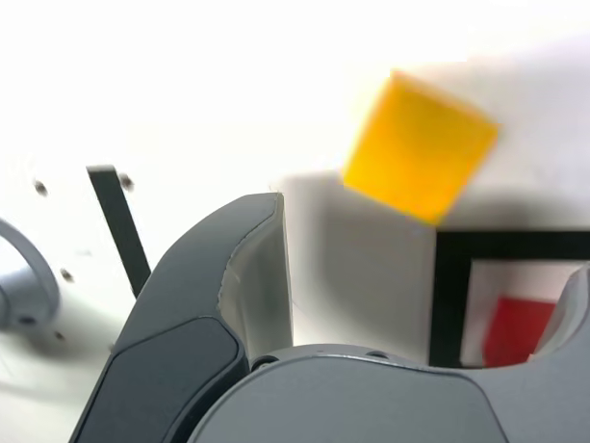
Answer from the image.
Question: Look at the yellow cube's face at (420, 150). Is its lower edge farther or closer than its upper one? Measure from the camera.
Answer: Farther

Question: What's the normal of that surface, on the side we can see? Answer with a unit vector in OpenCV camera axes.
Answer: x=-0.20, y=0.42, z=-0.89

